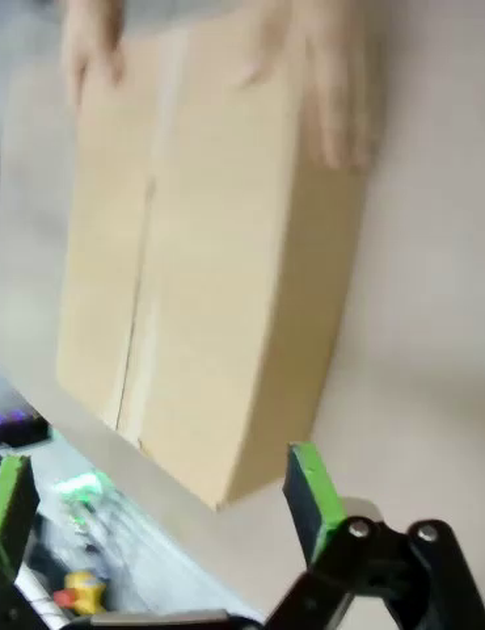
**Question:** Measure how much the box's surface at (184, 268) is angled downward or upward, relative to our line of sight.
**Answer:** down by 1°

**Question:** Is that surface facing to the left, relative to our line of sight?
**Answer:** yes

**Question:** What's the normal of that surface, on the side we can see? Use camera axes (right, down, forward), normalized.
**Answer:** x=-0.63, y=0.07, z=-0.77

